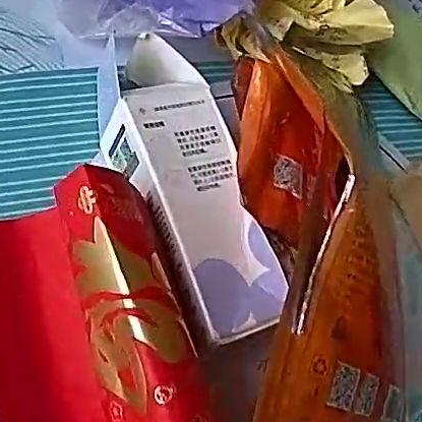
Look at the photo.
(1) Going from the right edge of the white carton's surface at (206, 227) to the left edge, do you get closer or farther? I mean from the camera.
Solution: Closer.
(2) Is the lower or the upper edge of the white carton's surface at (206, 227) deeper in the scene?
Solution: Upper.
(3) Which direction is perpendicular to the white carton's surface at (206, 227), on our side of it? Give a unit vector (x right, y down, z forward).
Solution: [0.48, -0.39, -0.79]
